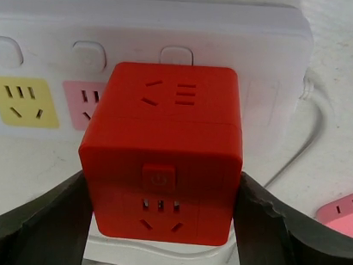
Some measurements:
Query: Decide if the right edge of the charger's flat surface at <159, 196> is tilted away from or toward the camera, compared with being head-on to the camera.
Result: toward
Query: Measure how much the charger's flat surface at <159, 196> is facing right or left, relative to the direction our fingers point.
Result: left by 5°
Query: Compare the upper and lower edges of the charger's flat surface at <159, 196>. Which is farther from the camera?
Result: lower
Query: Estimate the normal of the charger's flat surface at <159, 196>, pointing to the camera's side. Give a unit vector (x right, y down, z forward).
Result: (-0.09, 0.62, -0.78)
